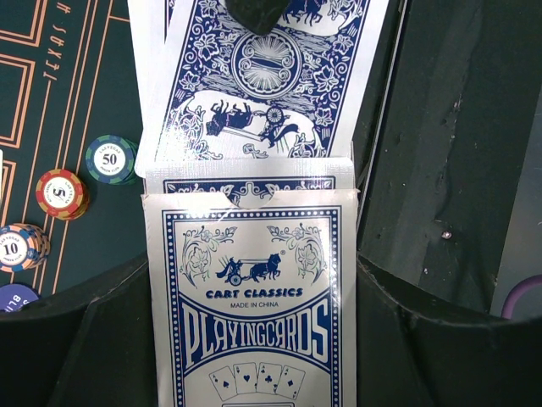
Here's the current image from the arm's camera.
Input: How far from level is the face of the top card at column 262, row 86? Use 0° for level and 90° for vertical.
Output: 0°
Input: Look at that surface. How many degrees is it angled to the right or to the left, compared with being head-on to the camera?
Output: 0°
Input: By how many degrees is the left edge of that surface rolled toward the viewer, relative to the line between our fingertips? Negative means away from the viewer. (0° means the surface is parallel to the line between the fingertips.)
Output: 1
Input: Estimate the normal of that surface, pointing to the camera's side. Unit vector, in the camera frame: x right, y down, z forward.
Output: [0.02, 0.02, -1.00]
